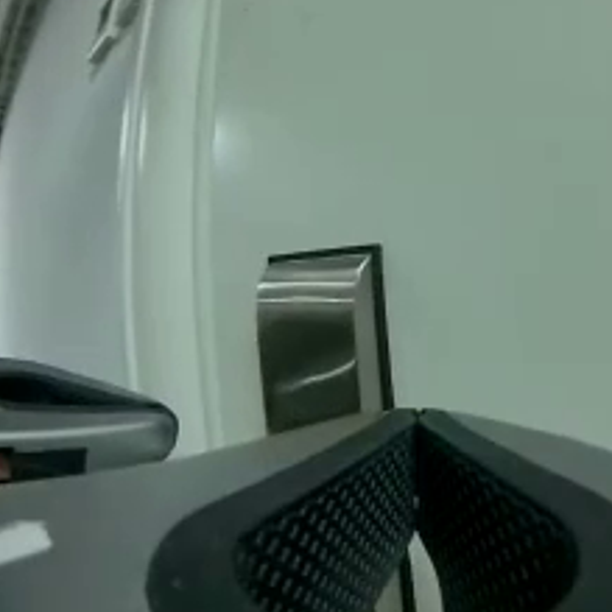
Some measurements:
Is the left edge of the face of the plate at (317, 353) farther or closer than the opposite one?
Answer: farther
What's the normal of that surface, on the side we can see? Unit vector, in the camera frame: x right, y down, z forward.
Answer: (-0.77, 0.05, -0.63)
